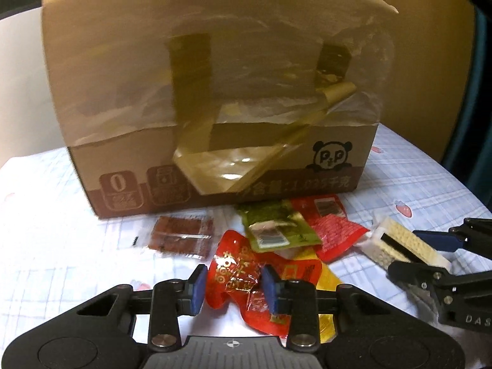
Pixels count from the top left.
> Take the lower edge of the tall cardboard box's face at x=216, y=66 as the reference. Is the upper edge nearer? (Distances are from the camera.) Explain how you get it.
Normal (right, down, forward): [0.23, 0.59, -0.78]
Result: yes
